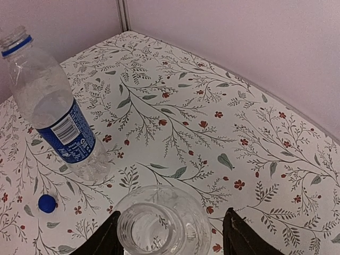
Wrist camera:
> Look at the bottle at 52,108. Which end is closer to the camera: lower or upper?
The upper end.
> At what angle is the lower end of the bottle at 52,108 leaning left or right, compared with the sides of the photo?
32° right.
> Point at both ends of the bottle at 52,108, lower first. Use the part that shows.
103,178 and 12,30
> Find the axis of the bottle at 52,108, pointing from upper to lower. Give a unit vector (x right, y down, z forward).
[0.09, 0.67, 0.74]
